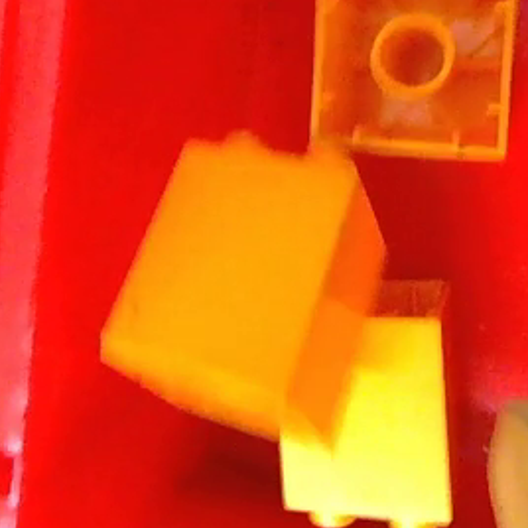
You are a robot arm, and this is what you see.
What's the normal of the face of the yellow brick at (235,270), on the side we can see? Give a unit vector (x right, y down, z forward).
(-0.18, -0.32, -0.93)
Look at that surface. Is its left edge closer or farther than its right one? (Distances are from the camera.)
Farther.
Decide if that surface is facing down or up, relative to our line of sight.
Up.
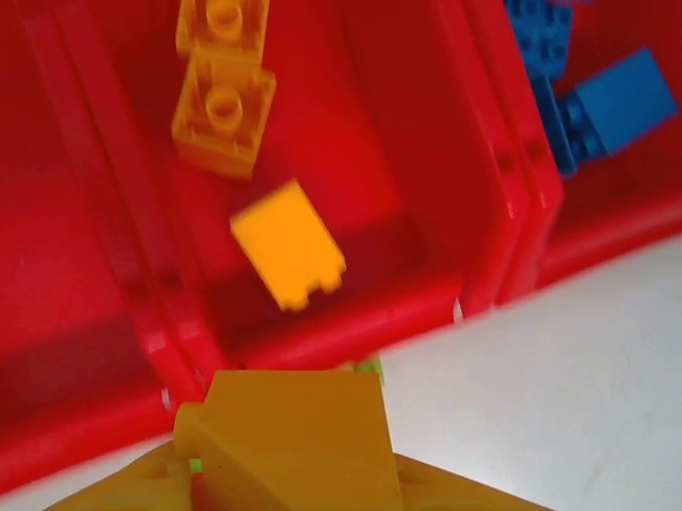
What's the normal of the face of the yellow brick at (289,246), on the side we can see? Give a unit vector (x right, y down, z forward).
(0.23, -0.05, -0.97)
